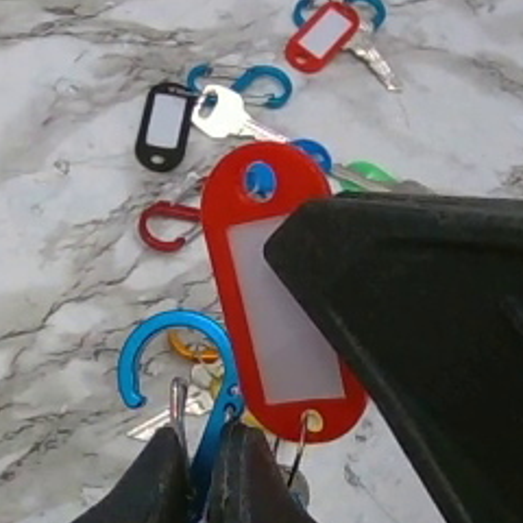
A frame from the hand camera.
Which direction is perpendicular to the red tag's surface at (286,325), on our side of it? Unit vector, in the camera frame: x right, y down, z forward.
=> (-0.26, 0.16, -0.95)
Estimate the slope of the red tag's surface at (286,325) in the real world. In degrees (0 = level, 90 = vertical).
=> 52°.
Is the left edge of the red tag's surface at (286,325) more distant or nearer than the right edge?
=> More distant.
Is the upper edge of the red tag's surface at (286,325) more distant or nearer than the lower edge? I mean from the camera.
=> Nearer.
